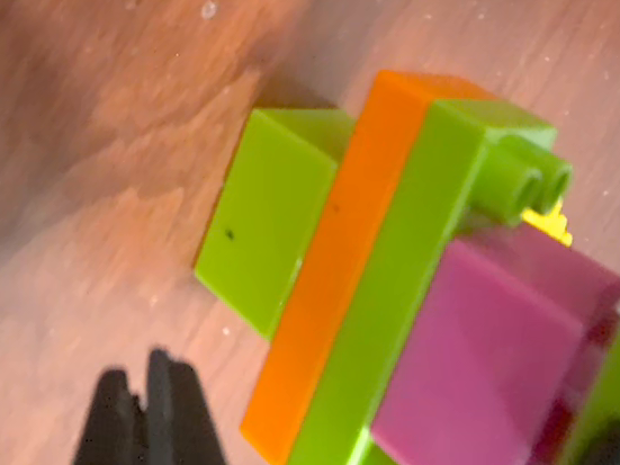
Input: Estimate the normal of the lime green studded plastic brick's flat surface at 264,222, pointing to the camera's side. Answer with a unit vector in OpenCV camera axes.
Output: x=-0.45, y=0.21, z=-0.87
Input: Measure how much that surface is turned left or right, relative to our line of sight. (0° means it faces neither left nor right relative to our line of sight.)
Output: left by 31 degrees
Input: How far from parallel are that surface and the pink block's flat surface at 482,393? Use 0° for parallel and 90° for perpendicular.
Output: 3 degrees
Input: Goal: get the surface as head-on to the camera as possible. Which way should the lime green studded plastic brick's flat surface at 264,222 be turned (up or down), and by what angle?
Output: turn it up by 13 degrees
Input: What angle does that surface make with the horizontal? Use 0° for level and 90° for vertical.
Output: 82 degrees
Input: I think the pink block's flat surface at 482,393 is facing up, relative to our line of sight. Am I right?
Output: no
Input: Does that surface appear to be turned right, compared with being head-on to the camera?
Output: no
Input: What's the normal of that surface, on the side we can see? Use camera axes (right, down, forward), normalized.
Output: x=-0.44, y=0.26, z=-0.86
